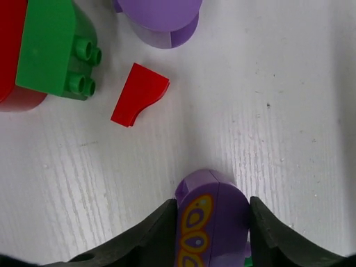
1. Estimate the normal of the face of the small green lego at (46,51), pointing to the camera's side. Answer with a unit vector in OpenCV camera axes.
x=0.01, y=0.05, z=-1.00
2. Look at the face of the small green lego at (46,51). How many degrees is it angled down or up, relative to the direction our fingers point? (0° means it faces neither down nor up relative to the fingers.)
Up by 39 degrees
